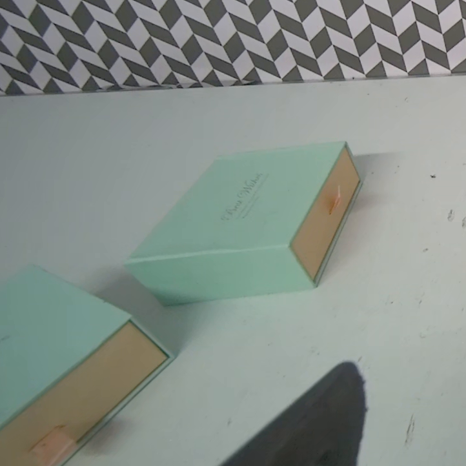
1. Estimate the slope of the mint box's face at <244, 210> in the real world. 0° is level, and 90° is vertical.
2°
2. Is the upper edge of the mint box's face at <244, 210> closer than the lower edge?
No
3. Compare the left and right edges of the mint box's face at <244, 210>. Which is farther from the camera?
Left
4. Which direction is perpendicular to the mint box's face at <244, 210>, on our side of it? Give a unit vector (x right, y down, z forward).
x=-0.43, y=-0.70, z=-0.57
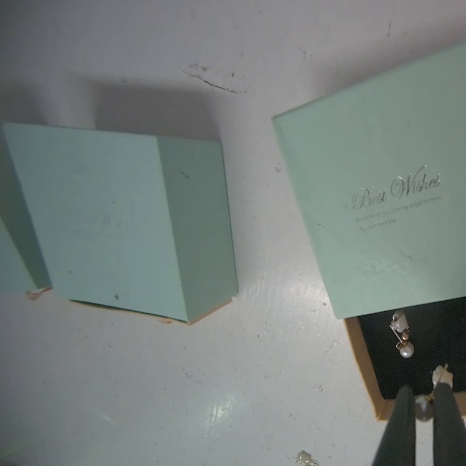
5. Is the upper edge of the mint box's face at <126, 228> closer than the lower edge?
Yes
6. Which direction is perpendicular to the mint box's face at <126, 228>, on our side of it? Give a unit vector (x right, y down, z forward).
x=-0.64, y=0.19, z=-0.75
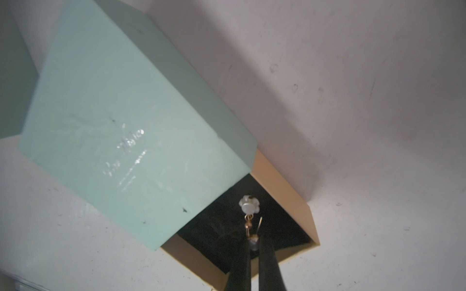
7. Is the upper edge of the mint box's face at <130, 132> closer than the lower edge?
Yes
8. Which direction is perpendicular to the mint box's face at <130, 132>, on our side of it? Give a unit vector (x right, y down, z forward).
x=-0.18, y=0.34, z=-0.92
